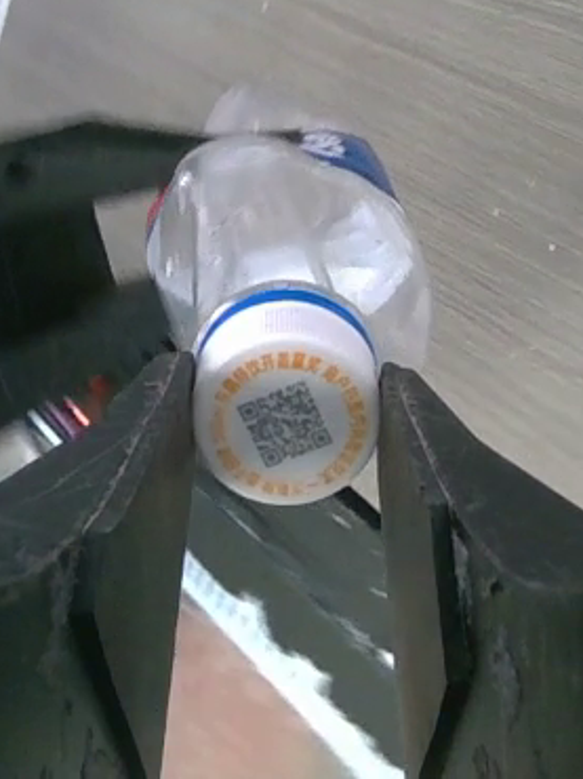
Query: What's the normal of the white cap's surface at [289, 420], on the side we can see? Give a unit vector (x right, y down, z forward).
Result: [0.08, 0.40, -0.91]
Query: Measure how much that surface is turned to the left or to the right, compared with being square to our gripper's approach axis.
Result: 6 deg right.
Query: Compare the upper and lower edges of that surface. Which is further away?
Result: Lower.
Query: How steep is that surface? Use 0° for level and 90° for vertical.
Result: 47 deg.
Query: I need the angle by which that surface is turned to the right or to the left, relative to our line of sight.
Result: 5 deg right.
